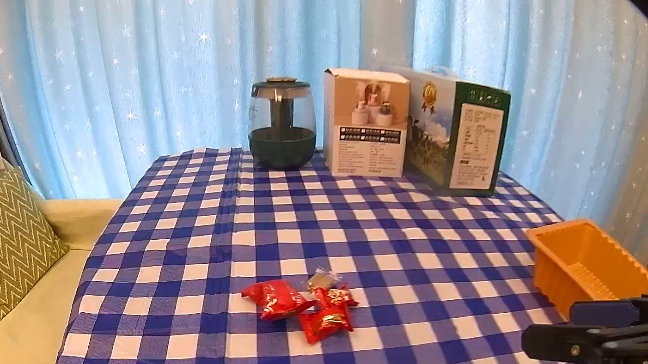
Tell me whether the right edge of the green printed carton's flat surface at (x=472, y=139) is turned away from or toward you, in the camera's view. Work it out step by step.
Normal (right, down, forward): (0.23, 0.38, -0.90)
Result: Away
